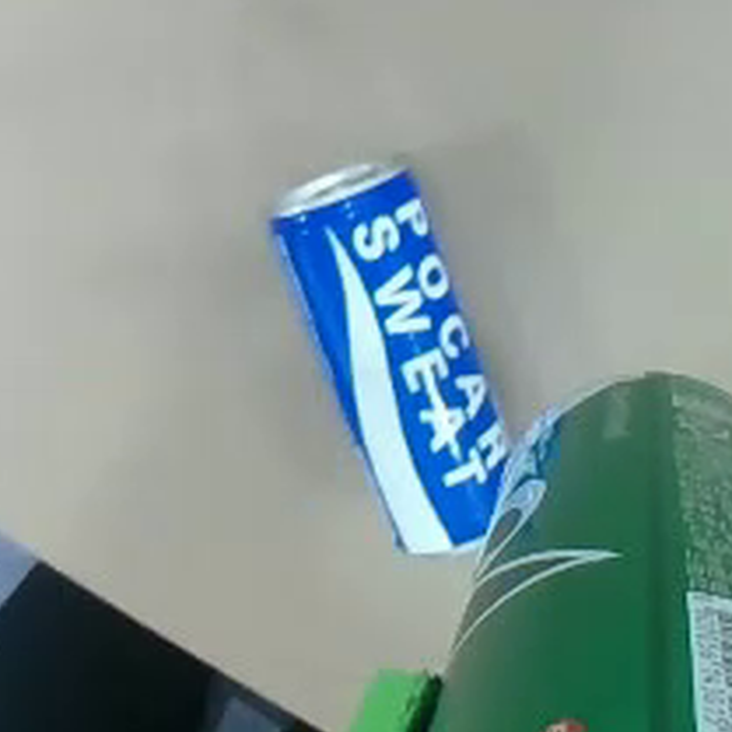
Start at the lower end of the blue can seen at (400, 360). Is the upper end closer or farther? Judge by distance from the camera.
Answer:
Closer.
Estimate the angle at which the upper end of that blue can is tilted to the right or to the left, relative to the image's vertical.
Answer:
Left by 18°.
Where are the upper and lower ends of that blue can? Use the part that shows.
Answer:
(340, 171) and (462, 549)
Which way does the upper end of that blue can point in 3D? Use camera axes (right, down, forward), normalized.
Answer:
(-0.31, -0.93, -0.22)
